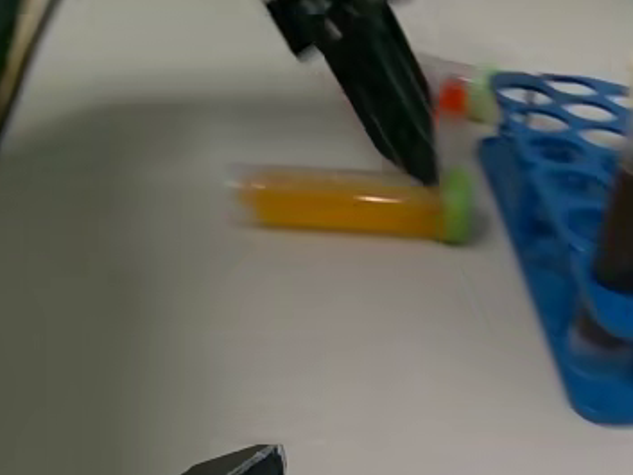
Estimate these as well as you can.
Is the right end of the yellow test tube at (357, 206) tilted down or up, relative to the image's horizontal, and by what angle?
Down by 4°.

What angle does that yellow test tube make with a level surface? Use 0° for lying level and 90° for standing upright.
2°.

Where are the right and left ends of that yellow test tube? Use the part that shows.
(471, 214) and (239, 197)

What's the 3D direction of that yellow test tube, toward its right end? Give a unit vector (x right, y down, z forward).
(1.00, 0.05, -0.03)

